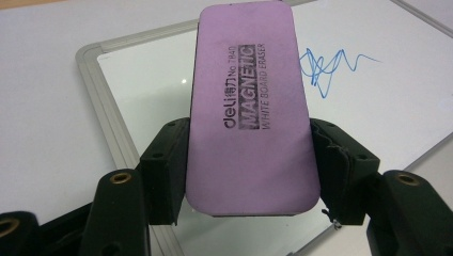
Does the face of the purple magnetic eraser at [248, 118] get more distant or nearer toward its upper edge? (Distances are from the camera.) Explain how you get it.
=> Normal (right, down, forward): (-0.05, -0.37, -0.93)
Result: more distant
